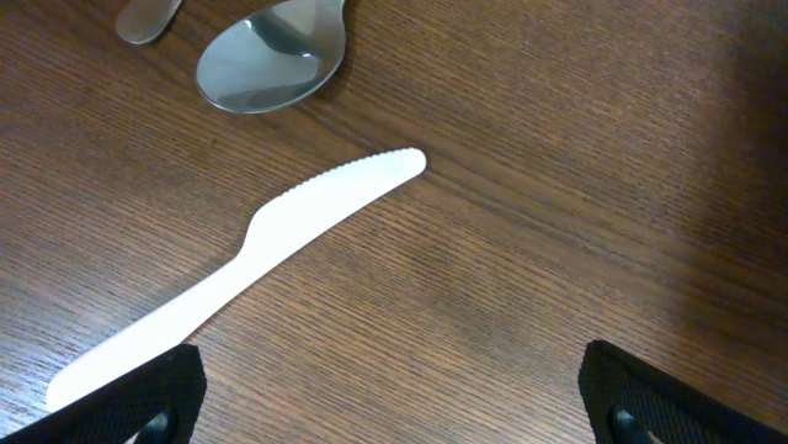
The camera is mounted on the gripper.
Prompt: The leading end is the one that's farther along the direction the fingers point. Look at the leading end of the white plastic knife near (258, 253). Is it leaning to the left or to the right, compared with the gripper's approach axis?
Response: to the right

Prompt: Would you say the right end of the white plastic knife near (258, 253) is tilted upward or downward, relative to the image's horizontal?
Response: upward

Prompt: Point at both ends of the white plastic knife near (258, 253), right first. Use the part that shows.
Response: (412, 138) and (50, 411)

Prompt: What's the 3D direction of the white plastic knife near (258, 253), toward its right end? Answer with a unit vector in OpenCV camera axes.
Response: (0.80, -0.60, 0.02)

